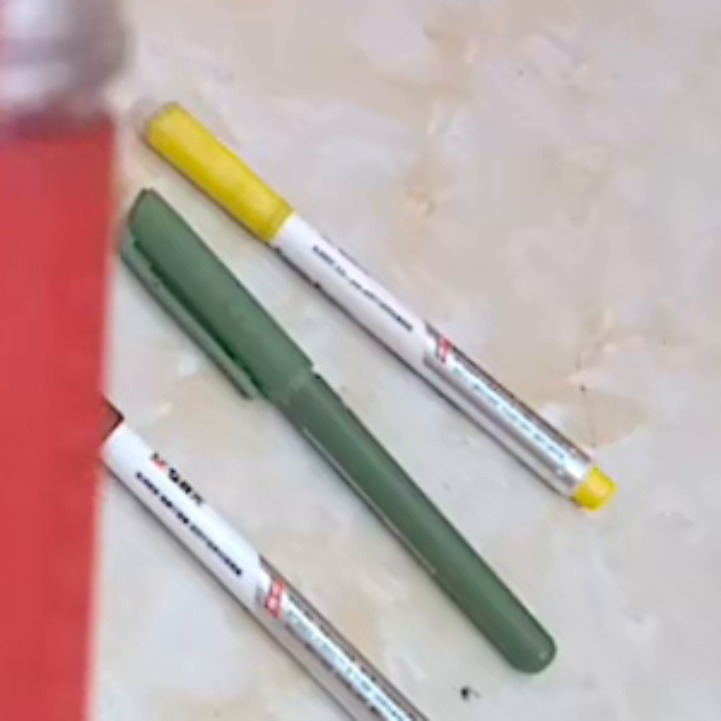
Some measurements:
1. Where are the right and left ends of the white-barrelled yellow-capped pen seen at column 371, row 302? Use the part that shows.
column 608, row 504 and column 152, row 115
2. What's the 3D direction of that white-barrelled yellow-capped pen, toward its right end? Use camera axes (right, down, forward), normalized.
x=0.77, y=0.63, z=0.10
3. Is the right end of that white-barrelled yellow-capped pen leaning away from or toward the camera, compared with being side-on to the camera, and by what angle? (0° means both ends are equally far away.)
Away from the camera by 5 deg
